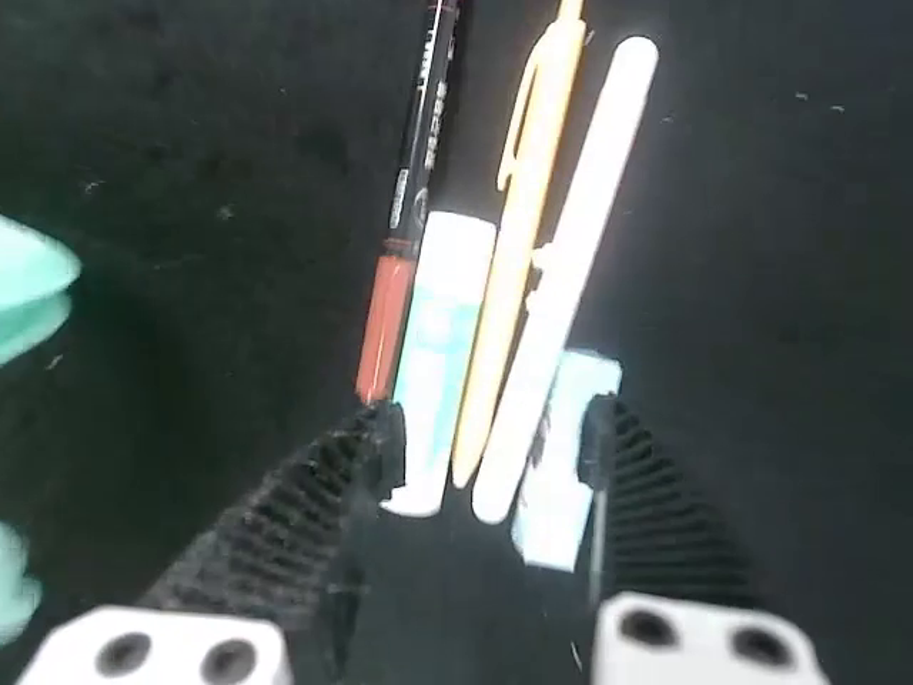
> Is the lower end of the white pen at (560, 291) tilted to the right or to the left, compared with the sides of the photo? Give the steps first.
Ends: lower (484, 521); upper (645, 38)
Result: Left
